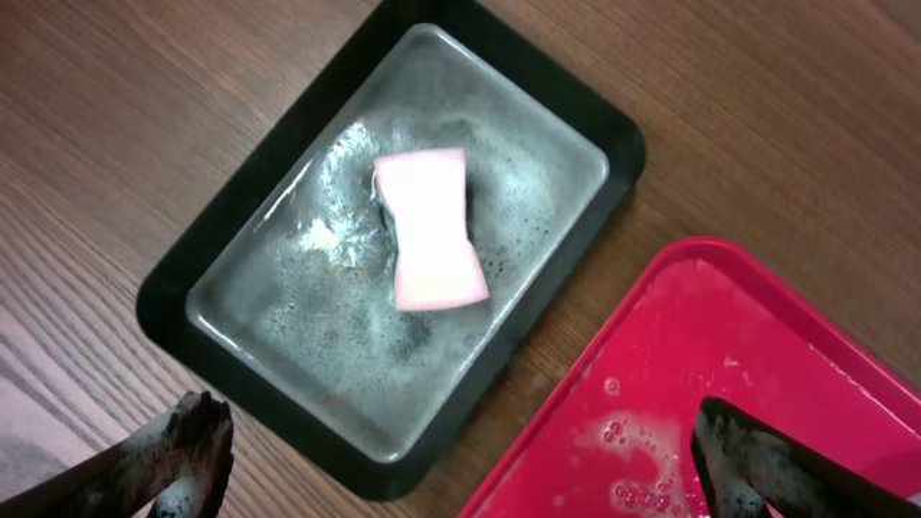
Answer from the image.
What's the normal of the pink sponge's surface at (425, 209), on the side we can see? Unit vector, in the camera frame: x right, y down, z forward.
[0.09, -0.04, -0.99]
